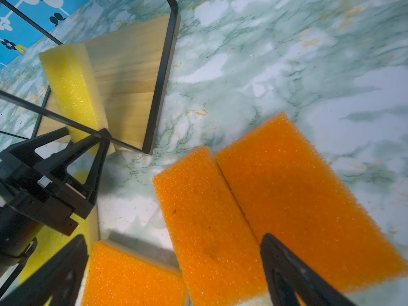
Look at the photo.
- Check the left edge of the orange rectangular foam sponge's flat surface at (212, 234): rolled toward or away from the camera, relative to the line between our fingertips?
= away
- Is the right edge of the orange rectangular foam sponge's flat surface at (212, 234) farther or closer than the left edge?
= closer
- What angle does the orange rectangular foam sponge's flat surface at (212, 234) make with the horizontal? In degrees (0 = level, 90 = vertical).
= 1°
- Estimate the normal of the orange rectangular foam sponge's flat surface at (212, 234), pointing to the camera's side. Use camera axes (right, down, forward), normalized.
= [-0.32, -0.21, -0.92]
